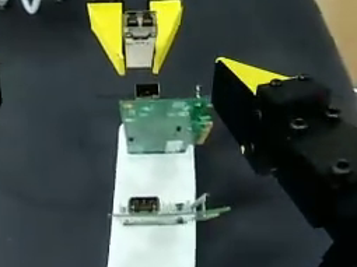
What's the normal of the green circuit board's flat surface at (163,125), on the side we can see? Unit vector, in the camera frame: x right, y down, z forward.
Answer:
(0.08, 0.94, -0.33)
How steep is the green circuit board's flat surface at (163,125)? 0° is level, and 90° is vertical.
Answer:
90°
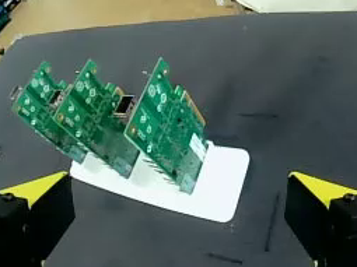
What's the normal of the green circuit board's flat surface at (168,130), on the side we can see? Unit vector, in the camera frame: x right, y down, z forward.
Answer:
(0.84, 0.19, -0.51)
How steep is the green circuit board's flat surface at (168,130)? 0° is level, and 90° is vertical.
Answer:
88°
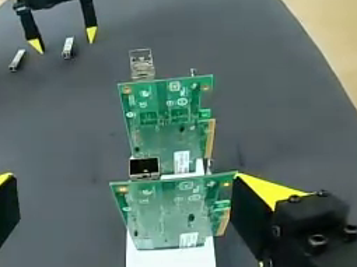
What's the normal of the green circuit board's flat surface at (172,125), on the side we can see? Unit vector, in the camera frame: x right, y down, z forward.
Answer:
(0.14, 0.80, -0.58)
